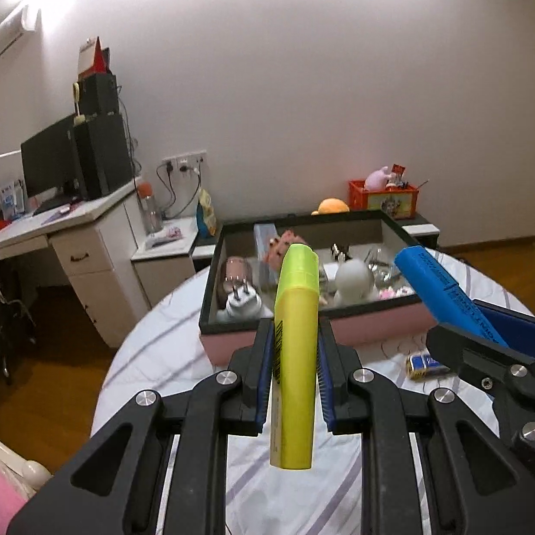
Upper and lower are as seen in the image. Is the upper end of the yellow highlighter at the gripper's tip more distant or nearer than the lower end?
More distant.
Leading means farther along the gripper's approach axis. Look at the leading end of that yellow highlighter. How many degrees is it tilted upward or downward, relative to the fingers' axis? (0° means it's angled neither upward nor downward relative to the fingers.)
41° up.
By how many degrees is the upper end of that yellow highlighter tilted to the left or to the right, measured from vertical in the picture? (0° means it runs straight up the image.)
2° right.
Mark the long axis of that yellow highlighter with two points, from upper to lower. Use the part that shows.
(299, 243) and (290, 470)
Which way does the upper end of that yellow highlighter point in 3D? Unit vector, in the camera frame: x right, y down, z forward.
x=0.09, y=-0.85, z=0.51
